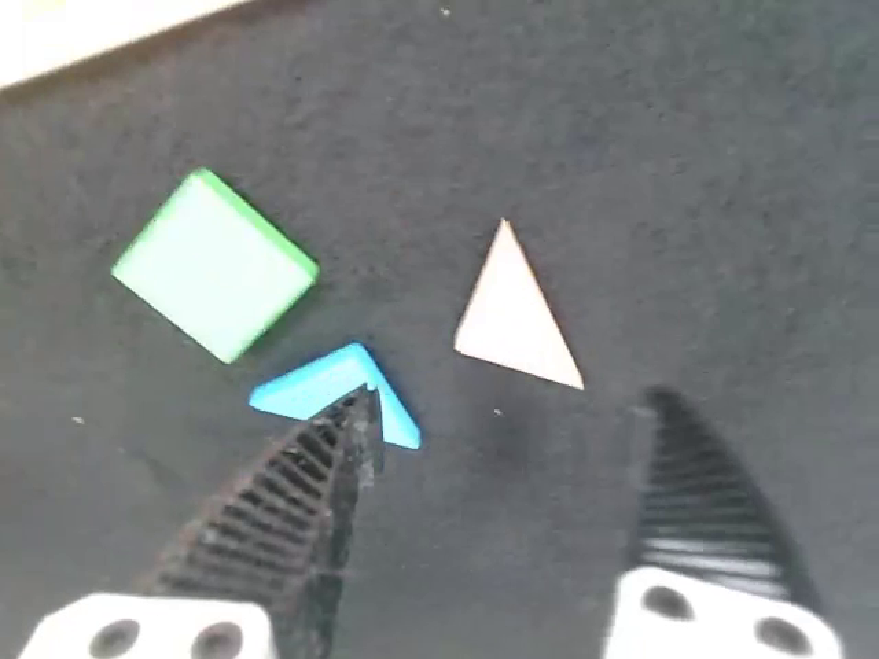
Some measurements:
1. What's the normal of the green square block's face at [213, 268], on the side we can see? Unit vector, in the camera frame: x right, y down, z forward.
(-0.05, 0.43, -0.90)
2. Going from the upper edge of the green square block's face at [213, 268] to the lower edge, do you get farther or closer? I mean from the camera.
Farther
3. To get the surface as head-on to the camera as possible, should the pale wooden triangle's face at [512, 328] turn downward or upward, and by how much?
Turn it upward by 31 degrees
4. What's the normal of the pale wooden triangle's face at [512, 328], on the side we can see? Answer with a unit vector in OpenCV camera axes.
(-0.12, 0.52, -0.85)
